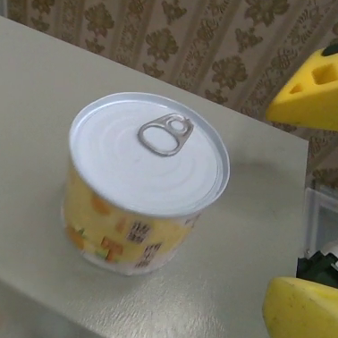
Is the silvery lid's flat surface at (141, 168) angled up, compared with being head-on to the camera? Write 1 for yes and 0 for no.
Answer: 1
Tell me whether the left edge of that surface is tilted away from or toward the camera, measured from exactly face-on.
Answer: toward the camera
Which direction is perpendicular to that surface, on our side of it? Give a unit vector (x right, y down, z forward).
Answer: [0.30, -0.62, -0.73]
